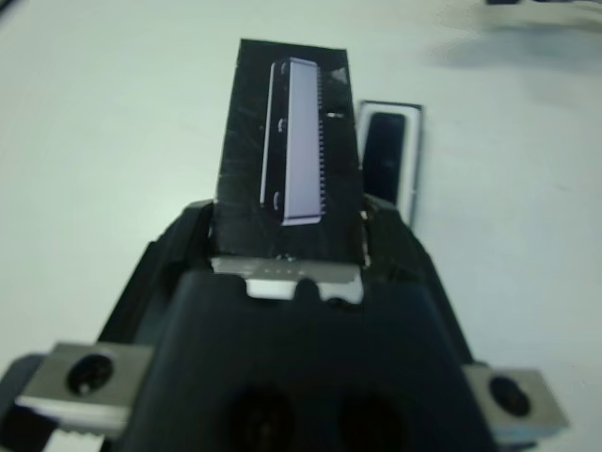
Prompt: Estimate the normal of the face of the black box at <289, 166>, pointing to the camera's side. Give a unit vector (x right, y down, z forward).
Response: [0.09, -0.40, -0.91]

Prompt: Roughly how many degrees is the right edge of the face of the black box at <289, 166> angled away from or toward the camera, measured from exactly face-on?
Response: away by 4 degrees

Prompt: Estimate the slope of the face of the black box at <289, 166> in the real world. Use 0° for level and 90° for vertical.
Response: 10 degrees

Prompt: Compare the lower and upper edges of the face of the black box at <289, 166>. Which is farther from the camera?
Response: upper

